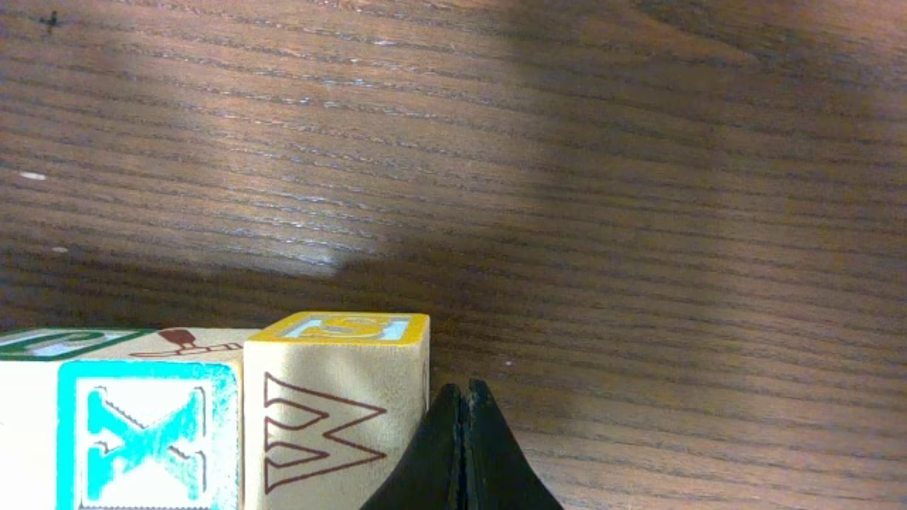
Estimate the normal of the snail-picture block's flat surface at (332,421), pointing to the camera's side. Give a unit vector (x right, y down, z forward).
[0.08, 0.03, -1.00]
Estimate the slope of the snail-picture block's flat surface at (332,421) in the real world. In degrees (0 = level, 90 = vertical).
3 degrees
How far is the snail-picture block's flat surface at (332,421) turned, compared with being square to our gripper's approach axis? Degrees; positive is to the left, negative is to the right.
-5
